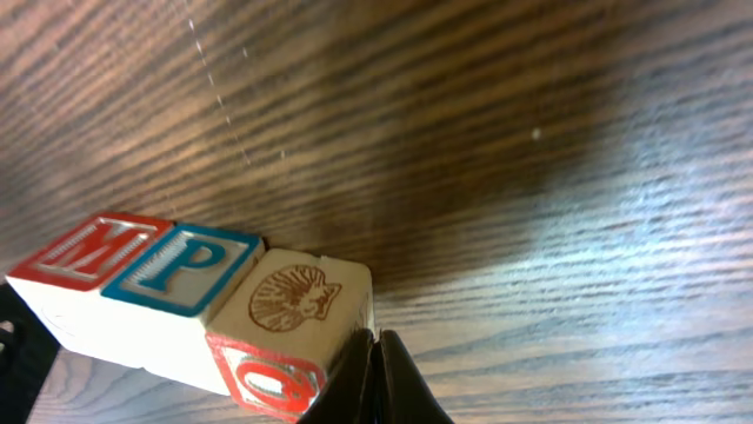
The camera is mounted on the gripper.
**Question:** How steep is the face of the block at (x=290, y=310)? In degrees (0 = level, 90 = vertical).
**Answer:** 89 deg

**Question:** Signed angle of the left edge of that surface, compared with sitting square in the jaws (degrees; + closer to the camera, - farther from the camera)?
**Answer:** -2

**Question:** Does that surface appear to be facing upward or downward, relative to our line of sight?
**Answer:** upward

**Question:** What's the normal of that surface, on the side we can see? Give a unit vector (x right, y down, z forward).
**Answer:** (-0.02, -0.81, -0.59)

